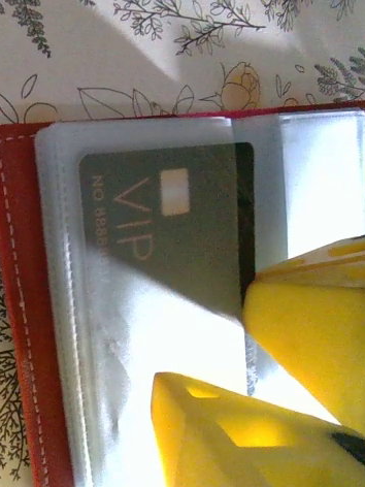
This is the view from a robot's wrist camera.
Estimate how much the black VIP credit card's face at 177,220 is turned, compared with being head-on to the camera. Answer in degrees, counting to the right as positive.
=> 44
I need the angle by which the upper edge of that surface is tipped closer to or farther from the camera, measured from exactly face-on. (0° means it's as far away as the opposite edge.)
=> 2 degrees closer
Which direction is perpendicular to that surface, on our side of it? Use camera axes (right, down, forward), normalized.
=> [0.71, 0.06, -0.70]
